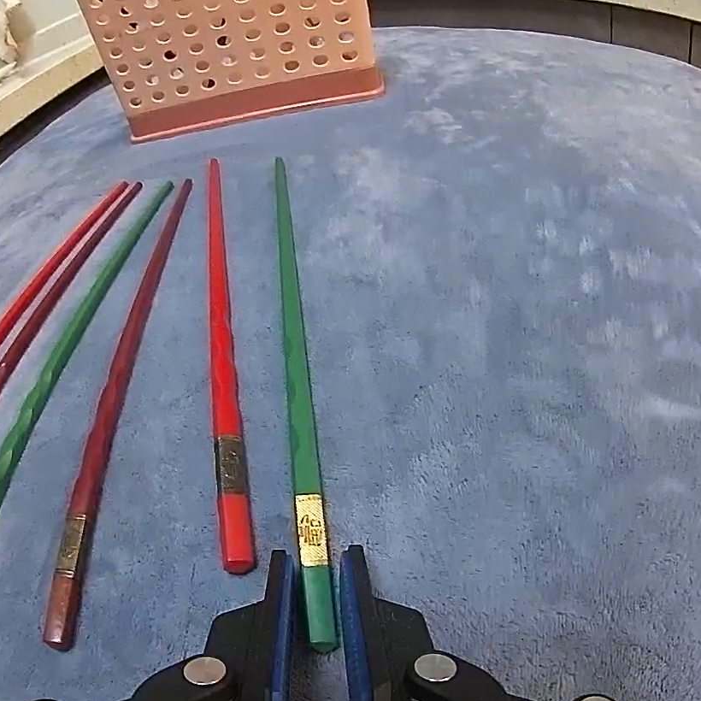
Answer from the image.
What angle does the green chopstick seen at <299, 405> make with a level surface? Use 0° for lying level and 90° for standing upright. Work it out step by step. Ends: upper <279, 157>; lower <322, 653>
Axis, lower to upper (right, down, forward): (-0.13, -0.70, 0.70)
Up: (-0.13, -0.68, -0.72)
Result: 1°
